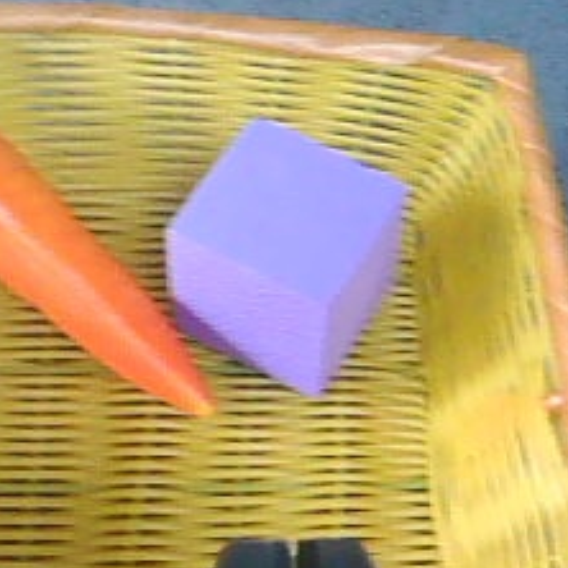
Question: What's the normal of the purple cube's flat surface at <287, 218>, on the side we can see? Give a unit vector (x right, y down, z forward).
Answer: [0.07, -0.57, -0.82]

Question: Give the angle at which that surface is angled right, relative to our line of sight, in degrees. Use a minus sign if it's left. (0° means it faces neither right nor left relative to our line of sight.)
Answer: 5

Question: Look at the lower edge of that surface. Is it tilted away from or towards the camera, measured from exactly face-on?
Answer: towards

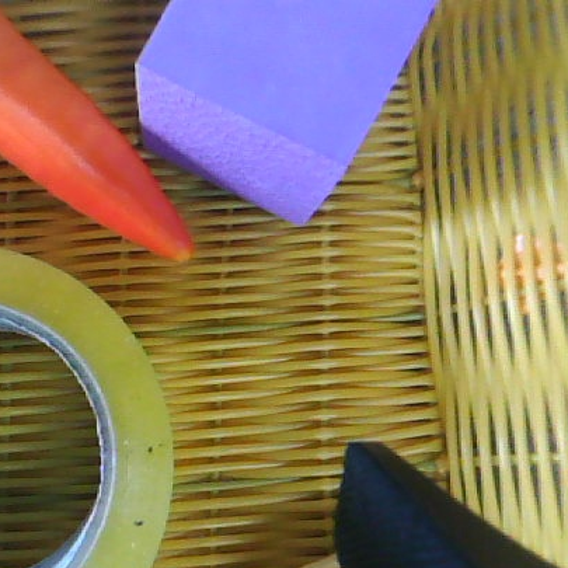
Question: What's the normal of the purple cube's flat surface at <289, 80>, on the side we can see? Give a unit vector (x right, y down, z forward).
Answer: [0.19, -0.19, -0.96]

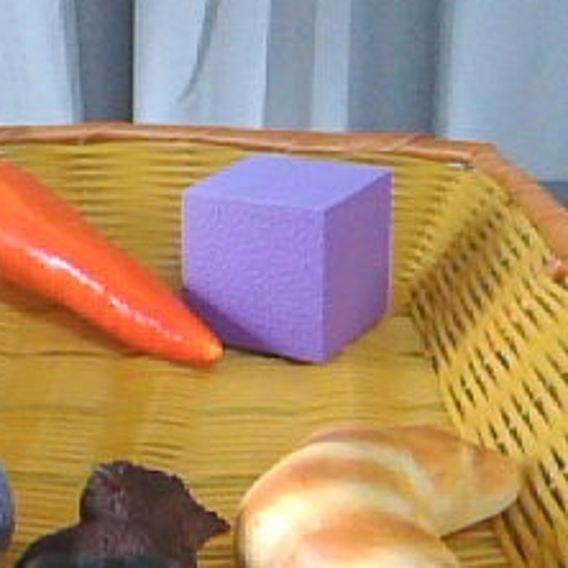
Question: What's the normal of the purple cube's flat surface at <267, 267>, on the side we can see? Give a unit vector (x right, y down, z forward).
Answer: [-0.42, 0.31, -0.85]

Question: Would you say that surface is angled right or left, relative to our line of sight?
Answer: left

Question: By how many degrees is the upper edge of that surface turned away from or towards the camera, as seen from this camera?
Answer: towards by 20 degrees

